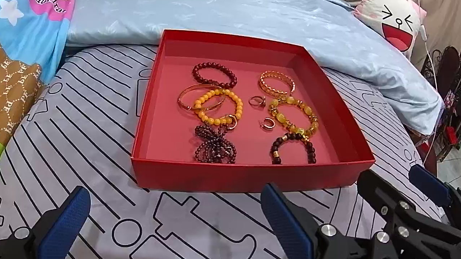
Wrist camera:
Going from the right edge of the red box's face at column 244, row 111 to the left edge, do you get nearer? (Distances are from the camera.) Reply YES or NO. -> YES
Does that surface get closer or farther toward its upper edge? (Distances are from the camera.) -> Farther.
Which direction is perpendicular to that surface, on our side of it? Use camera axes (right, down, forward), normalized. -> x=0.20, y=-0.66, z=-0.73
